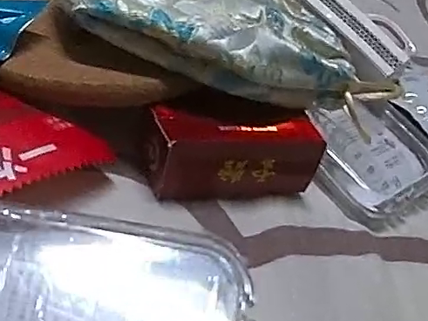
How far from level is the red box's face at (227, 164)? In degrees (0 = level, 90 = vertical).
81°
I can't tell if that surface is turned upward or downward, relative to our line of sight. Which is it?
downward
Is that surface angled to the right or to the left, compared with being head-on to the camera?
to the right
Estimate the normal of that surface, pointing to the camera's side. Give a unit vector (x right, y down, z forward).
[0.40, 0.53, -0.75]
